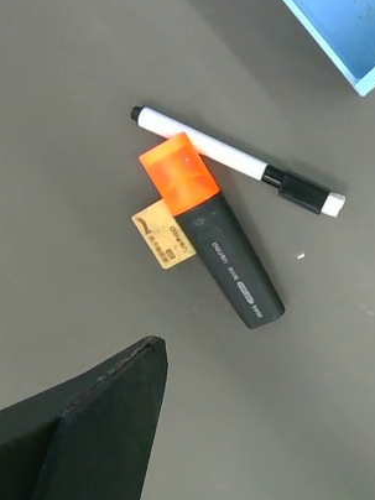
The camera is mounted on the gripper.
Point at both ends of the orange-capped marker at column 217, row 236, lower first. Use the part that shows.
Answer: column 271, row 322 and column 159, row 145
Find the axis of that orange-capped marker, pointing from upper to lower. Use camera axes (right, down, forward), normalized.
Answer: (0.53, 0.83, 0.18)
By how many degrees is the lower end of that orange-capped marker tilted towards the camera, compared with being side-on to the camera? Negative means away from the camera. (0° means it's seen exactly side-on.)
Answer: -11
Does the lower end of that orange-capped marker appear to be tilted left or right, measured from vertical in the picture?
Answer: right
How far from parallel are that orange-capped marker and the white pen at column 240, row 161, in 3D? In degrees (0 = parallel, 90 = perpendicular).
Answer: 38°
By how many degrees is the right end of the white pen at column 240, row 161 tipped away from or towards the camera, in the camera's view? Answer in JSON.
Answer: {"direction": "towards", "degrees": 12}
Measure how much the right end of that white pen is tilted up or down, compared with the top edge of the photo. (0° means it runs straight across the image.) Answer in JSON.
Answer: {"direction": "down", "degrees": 26}
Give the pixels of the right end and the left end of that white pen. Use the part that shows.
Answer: column 340, row 211 and column 133, row 108
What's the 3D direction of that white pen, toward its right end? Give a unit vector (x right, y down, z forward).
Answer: (0.87, 0.44, -0.21)
